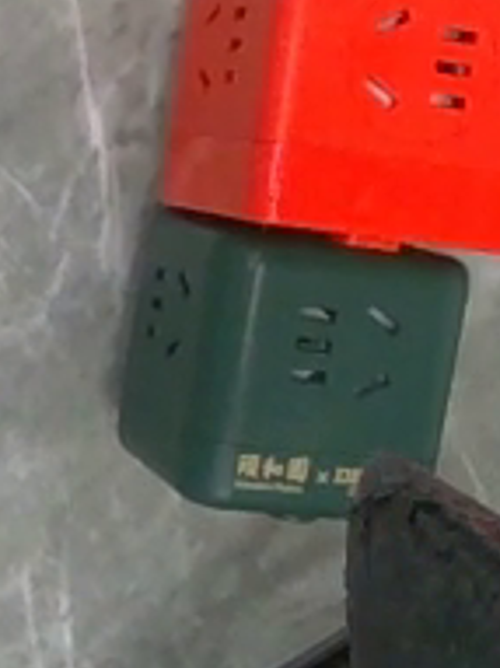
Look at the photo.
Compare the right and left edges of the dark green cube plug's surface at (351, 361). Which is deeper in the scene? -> Right
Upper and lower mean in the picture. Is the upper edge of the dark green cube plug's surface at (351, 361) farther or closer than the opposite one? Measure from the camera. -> Closer
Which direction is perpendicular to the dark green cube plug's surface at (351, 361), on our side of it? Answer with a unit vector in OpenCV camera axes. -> [0.42, 0.25, -0.88]
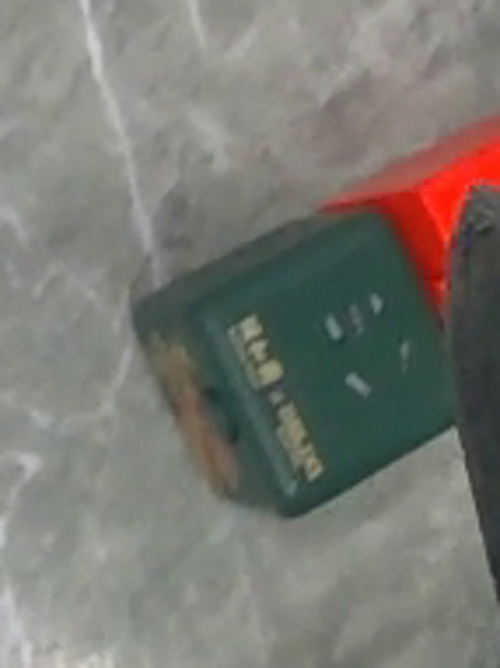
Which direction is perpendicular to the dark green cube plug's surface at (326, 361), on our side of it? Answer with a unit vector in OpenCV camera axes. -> [0.35, -0.01, -0.94]
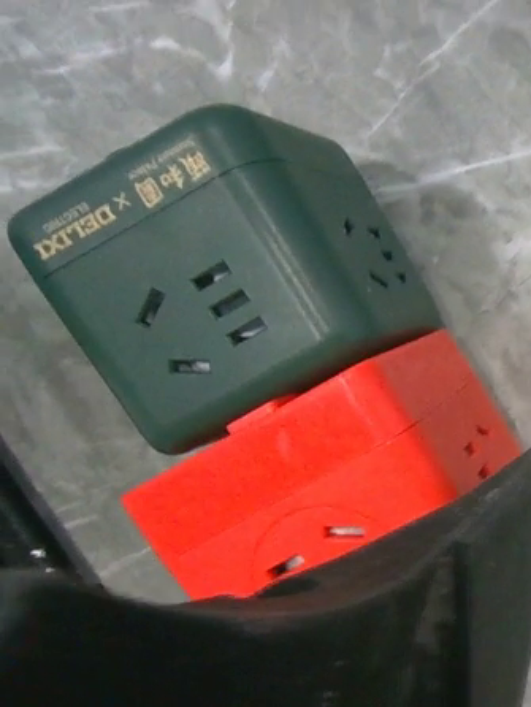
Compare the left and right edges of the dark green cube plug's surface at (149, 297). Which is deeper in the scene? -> Left
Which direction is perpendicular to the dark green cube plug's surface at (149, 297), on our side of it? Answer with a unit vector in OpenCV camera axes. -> [-0.50, 0.12, -0.86]
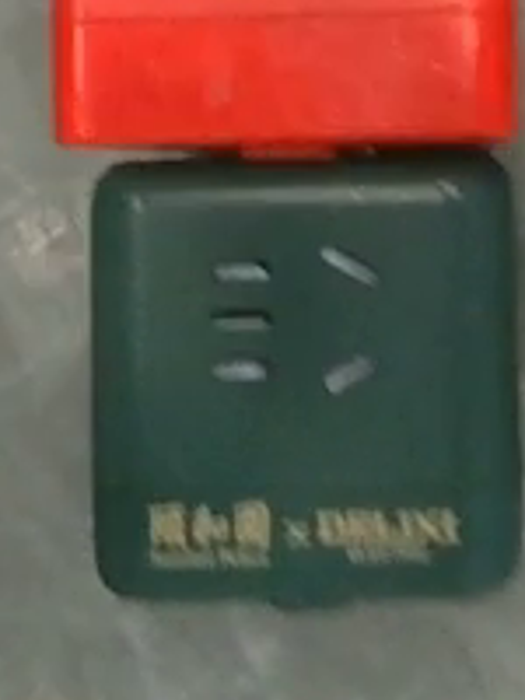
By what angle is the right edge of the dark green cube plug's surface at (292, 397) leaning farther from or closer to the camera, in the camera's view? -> Closer by 5°
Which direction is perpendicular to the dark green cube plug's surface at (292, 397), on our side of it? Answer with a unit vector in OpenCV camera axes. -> [-0.10, 0.13, -0.99]
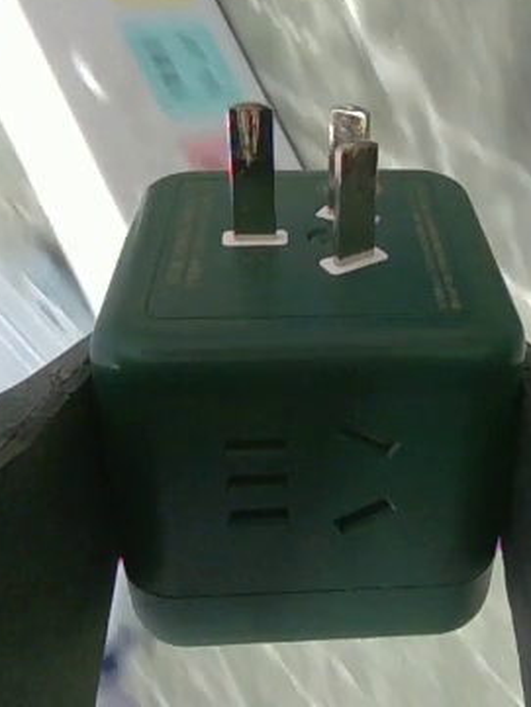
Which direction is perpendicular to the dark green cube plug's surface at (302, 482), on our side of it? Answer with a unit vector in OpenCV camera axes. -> [-0.03, 0.58, -0.82]
